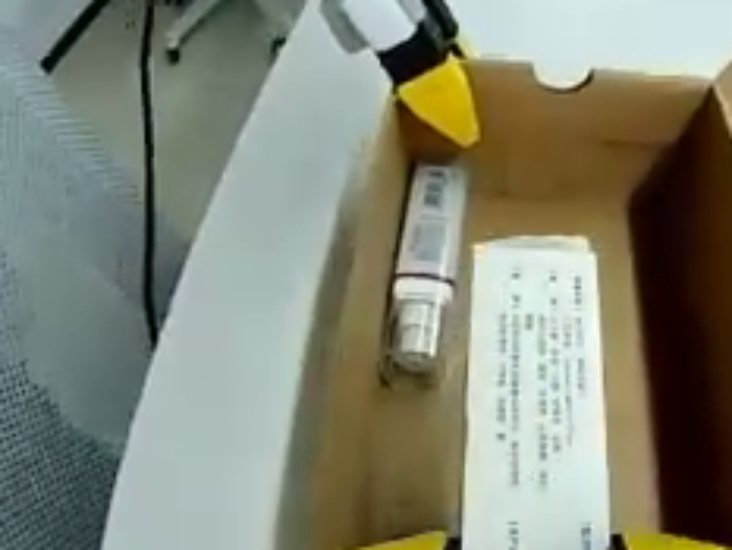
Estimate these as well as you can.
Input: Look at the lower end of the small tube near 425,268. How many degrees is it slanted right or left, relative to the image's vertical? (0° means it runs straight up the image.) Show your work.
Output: Ends: lower 409,373; upper 443,163
Result: left by 9 degrees
